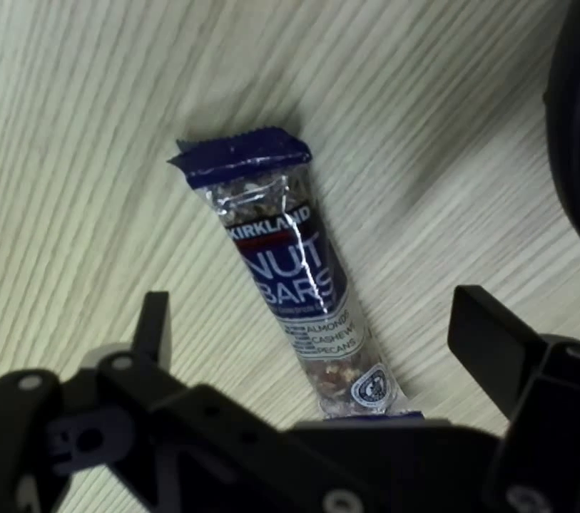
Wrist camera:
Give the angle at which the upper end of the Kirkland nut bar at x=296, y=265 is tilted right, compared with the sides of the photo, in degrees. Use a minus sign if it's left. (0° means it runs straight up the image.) -24
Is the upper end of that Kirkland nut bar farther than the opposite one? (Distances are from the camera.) no
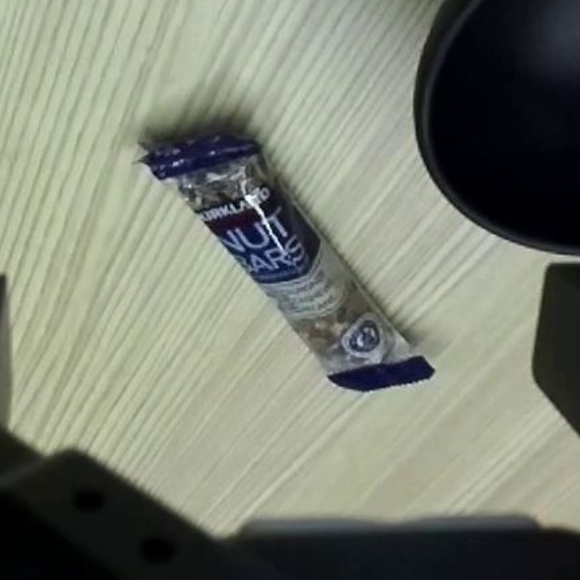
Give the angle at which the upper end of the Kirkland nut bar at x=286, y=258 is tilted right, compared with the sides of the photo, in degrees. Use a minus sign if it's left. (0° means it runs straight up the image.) -39
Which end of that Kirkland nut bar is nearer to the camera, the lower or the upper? the upper end
